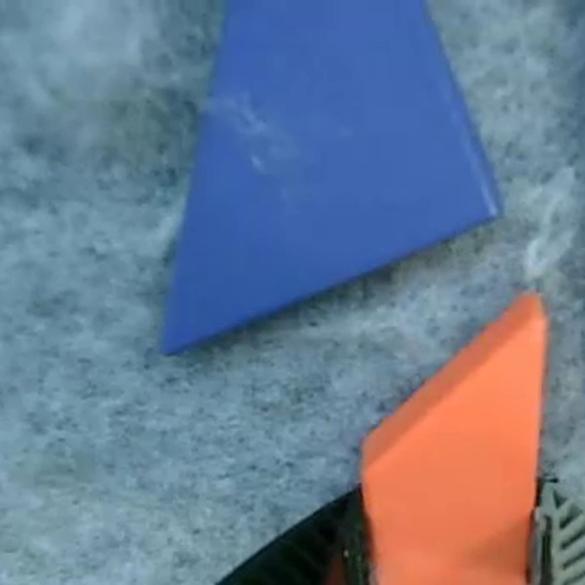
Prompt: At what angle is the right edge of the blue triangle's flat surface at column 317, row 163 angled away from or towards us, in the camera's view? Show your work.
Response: Normal (right, down, forward): x=-0.11, y=0.44, z=-0.89
Result: towards us by 5 degrees

